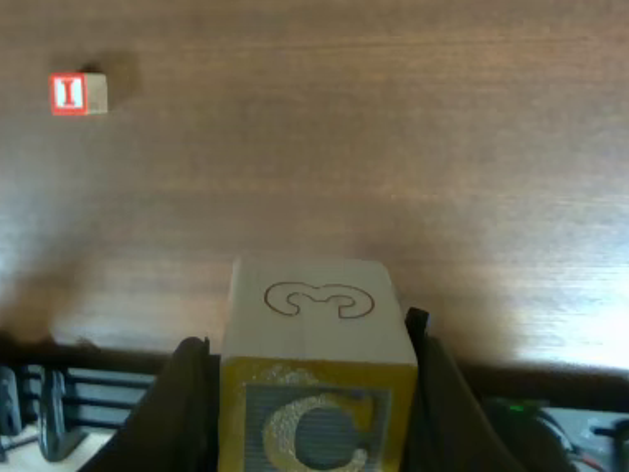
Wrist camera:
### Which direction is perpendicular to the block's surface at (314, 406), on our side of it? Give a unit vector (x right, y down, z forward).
x=0.04, y=0.35, z=-0.94

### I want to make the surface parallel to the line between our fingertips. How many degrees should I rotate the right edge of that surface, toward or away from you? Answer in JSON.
{"turn": "none", "degrees": 0}

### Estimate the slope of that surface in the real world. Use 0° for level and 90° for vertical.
12°

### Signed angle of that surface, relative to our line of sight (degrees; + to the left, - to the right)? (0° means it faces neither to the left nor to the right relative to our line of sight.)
-3

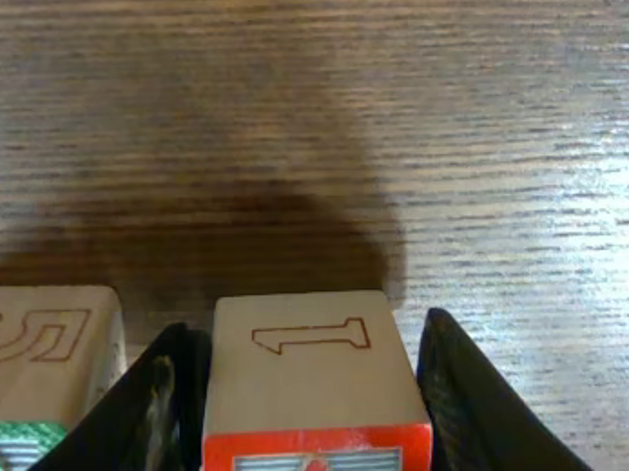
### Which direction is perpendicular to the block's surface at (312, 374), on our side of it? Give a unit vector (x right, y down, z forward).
x=0.02, y=-0.89, z=-0.45

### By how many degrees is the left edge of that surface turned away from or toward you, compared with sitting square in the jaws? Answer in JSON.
{"direction": "none", "degrees": 0}

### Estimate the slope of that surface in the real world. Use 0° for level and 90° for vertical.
89°

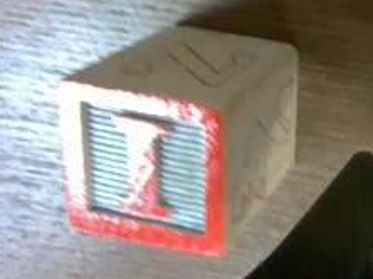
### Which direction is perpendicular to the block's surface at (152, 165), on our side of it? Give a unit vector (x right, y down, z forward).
x=-0.52, y=0.44, z=-0.73

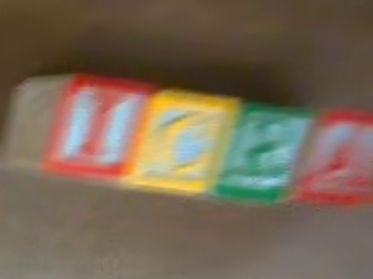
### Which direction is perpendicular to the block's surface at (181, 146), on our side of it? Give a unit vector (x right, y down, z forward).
x=0.61, y=0.11, z=-0.78

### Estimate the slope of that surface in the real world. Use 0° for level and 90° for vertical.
1°

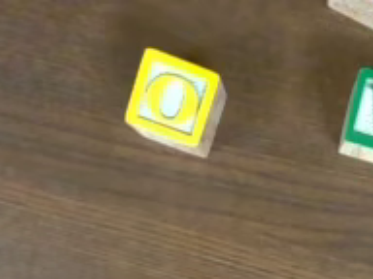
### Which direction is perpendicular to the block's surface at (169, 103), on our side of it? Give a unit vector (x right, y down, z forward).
x=-0.16, y=-0.17, z=-0.97

